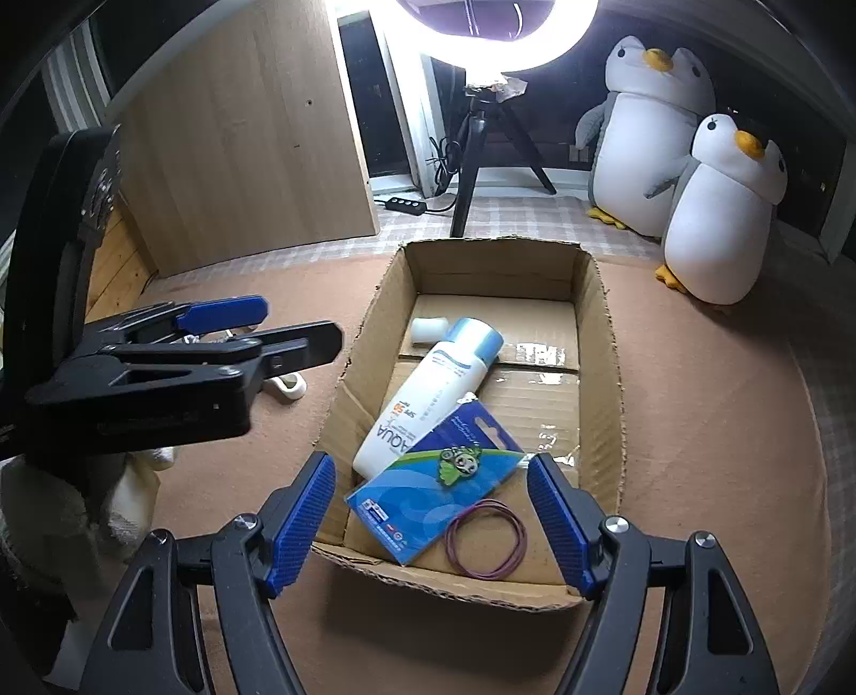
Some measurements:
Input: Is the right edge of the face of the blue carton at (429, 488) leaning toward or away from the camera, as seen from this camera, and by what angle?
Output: away by 3°
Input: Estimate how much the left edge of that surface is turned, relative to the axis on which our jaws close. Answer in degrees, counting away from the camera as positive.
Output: -3
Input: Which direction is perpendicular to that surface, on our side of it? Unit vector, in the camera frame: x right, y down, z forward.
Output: (0.05, -0.35, -0.94)
